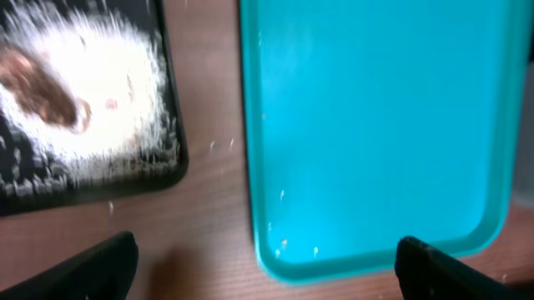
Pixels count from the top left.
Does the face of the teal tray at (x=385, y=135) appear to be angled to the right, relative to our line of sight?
yes

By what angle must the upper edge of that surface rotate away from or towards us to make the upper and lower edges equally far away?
turn it away from us by 8 degrees

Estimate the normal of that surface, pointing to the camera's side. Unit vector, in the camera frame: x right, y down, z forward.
x=0.20, y=0.16, z=-0.97

